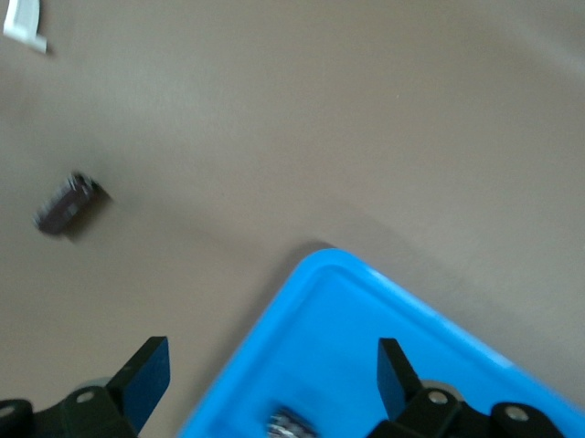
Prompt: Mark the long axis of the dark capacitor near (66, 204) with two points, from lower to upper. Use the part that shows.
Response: (40, 231) and (90, 179)

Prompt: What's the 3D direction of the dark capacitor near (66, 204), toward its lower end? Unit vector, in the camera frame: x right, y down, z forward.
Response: [-0.68, 0.73, -0.04]

